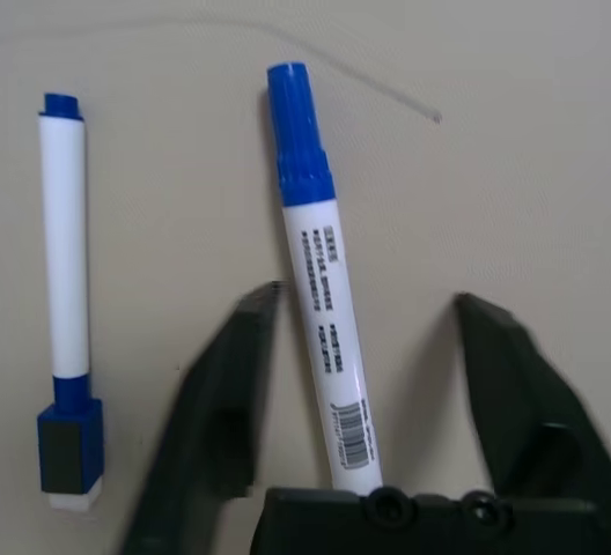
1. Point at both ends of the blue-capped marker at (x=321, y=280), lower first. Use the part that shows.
(x=360, y=495) and (x=282, y=64)
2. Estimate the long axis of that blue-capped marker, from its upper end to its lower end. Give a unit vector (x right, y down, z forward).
(0.18, 0.97, 0.19)
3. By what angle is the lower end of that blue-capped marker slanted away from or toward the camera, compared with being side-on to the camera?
away from the camera by 14 deg
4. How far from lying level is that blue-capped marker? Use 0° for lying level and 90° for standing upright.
1 deg
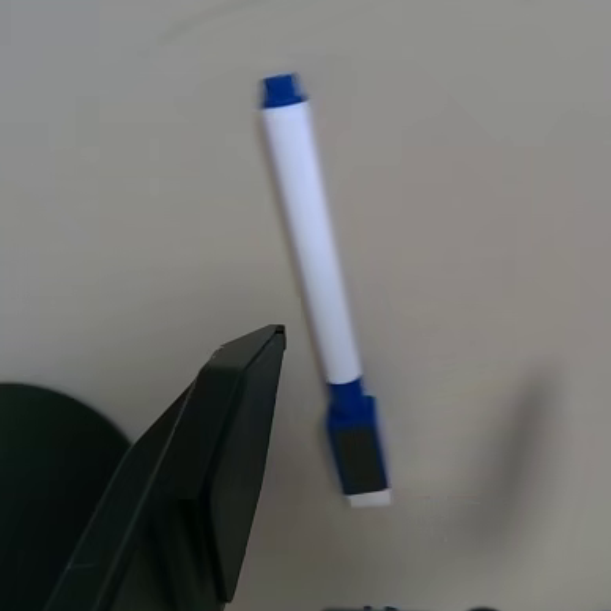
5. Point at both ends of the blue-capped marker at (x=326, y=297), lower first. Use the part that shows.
(x=371, y=508) and (x=279, y=76)
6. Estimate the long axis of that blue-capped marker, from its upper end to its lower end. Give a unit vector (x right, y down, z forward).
(0.21, 0.90, 0.37)
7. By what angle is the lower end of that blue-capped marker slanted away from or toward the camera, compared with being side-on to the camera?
away from the camera by 24 deg
